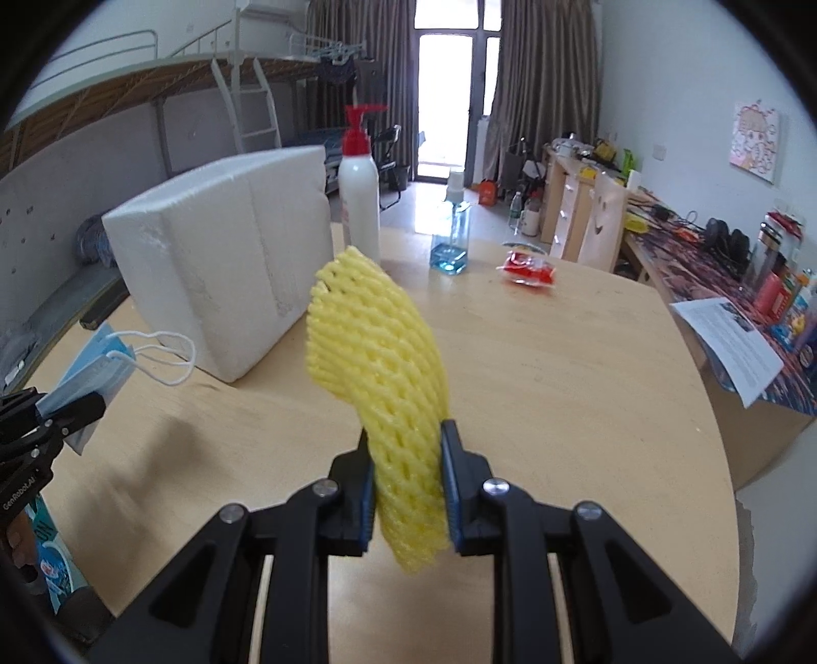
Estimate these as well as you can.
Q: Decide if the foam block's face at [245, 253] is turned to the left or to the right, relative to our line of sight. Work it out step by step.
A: Normal (right, down, forward): [0.92, 0.25, -0.28]
Result: Right.
